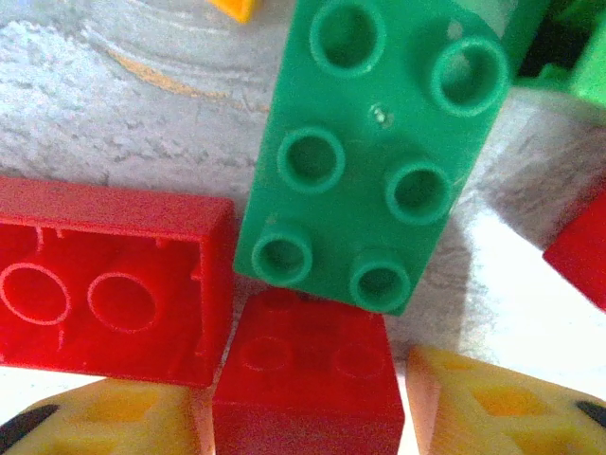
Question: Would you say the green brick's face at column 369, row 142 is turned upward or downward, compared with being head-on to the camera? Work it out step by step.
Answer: Normal (right, down, forward): (-0.07, 0.39, -0.92)
Result: down

